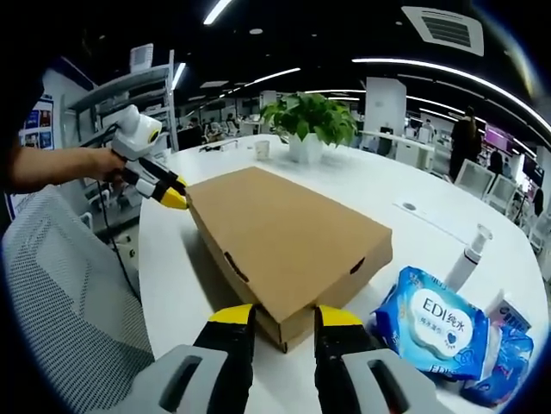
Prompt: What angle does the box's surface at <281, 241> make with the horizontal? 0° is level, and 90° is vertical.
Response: 2 deg

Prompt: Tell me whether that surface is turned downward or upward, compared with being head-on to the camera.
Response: Upward

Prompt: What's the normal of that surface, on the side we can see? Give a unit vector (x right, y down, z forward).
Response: [-0.06, -0.87, -0.48]

